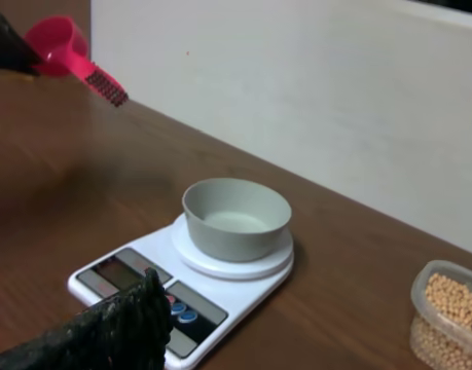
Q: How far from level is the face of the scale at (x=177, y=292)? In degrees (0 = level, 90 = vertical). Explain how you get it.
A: Normal (right, down, forward): x=0.07, y=-0.85, z=-0.51
Up: x=0.13, y=-0.89, z=-0.44
Result: 6 degrees
